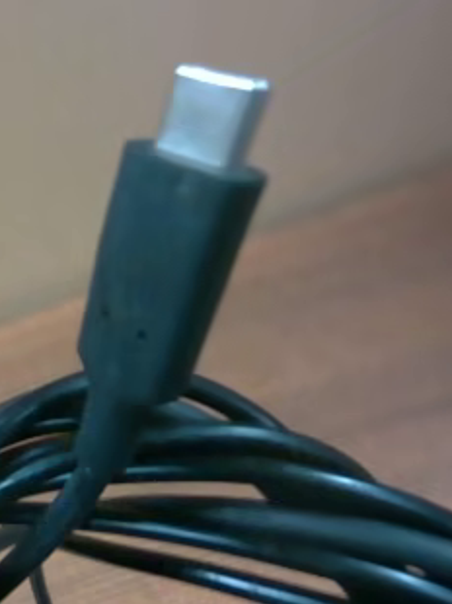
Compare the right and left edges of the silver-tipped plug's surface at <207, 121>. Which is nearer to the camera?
the right edge
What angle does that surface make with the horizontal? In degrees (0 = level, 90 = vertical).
64°
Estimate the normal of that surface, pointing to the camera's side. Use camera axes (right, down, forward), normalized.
[-0.31, 0.21, -0.93]
